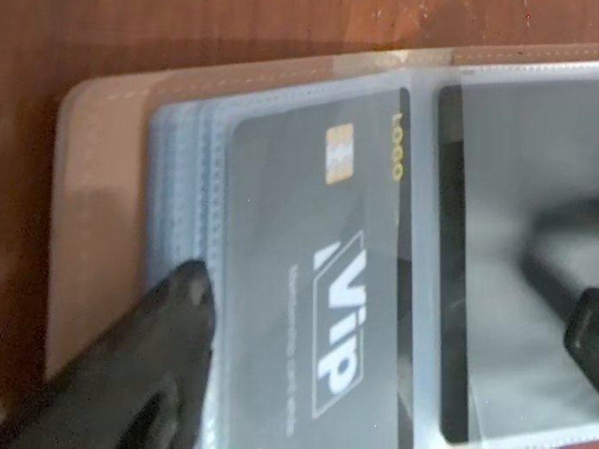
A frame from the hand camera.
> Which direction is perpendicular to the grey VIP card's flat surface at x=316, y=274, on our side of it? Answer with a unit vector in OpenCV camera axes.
[0.67, 0.17, -0.73]
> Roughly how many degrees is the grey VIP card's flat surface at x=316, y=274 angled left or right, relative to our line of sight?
right by 45°
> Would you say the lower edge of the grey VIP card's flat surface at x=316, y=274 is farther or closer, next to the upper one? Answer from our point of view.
farther
